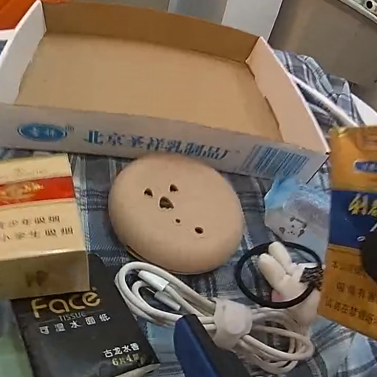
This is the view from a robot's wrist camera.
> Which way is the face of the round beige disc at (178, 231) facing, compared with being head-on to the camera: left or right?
Right.
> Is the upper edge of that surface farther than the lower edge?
Yes.
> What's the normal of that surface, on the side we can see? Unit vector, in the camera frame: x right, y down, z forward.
[0.31, -0.62, -0.72]
